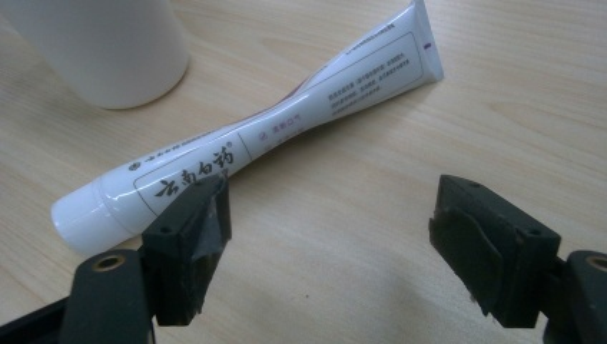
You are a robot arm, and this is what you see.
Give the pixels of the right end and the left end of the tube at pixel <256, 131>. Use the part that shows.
<437, 38> and <59, 233>

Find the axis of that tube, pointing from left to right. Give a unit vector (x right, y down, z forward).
[0.84, -0.48, 0.25]

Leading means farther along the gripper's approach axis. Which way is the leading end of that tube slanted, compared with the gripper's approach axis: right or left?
Right

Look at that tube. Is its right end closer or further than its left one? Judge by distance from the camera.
Further

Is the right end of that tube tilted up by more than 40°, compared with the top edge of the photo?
No

